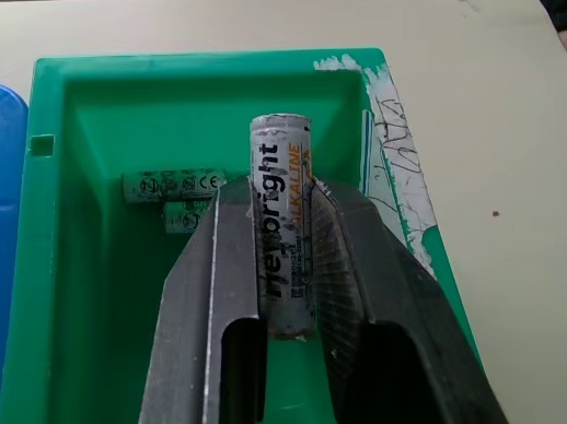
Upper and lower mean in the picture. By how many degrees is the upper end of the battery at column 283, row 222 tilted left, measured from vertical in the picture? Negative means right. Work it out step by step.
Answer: Ends: upper column 278, row 113; lower column 287, row 337
Result: 2
